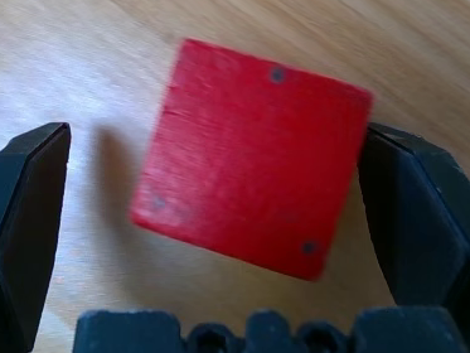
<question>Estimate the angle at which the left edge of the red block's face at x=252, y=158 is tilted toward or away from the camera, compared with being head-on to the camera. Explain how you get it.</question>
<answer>Normal (right, down, forward): [0.02, 0.04, -1.00]
Result: 3° toward the camera.</answer>
